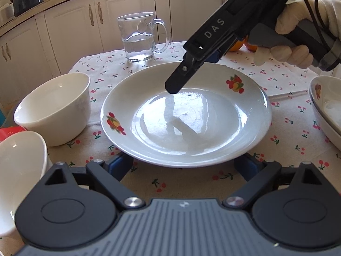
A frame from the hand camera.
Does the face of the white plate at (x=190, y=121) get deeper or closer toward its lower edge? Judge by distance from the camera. closer
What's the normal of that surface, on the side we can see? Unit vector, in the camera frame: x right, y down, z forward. x=-0.07, y=-0.69, z=-0.72
